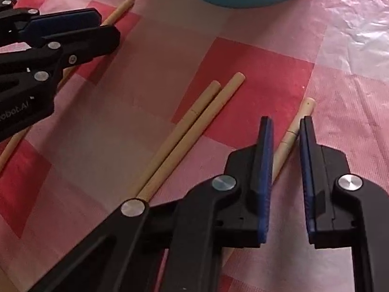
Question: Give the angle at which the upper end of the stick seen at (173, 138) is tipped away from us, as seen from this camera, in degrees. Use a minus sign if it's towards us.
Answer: 1

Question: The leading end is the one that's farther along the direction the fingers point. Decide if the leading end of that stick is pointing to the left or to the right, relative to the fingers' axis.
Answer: To the right.

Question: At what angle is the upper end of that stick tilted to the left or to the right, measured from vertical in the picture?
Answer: To the right by 37°.

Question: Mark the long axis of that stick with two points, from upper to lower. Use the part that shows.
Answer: (218, 82) and (131, 195)

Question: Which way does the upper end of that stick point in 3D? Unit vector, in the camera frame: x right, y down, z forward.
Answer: x=0.61, y=-0.79, z=0.03

